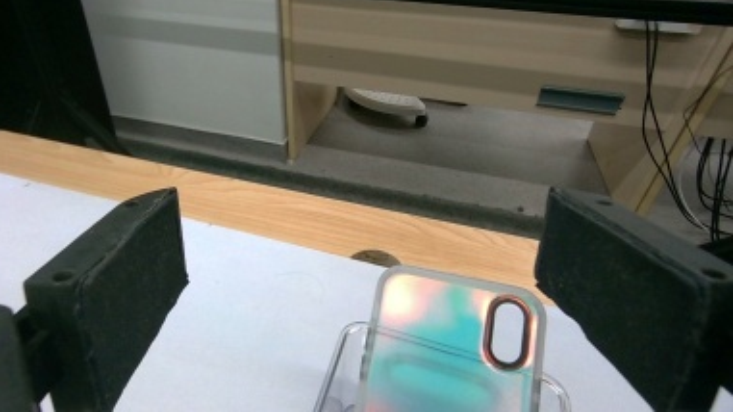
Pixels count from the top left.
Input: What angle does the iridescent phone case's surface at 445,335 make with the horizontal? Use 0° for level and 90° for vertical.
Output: 52°
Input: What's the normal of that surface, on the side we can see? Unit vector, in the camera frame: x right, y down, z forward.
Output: [-0.08, -0.12, -0.99]
